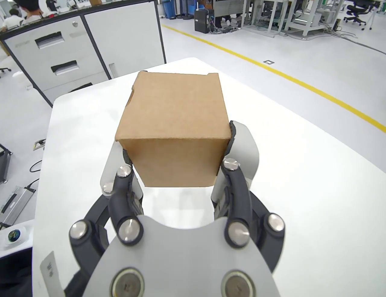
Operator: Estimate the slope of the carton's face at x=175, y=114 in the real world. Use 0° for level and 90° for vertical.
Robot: 7 deg.
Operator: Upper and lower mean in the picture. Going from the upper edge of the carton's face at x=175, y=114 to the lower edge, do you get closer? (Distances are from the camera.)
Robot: Yes.
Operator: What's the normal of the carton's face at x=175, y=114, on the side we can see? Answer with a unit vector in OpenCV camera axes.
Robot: x=0.04, y=-0.51, z=-0.86
